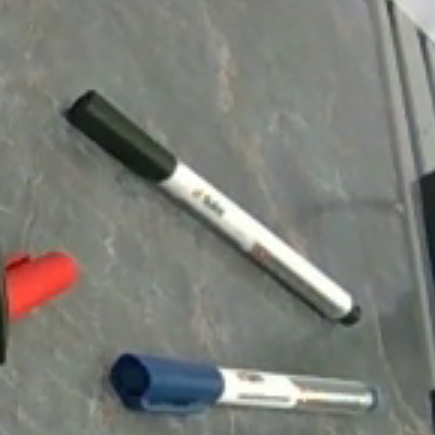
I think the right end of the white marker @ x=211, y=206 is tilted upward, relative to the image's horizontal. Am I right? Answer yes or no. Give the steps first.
Ends: right x=358, y=319; left x=76, y=102
Result: No
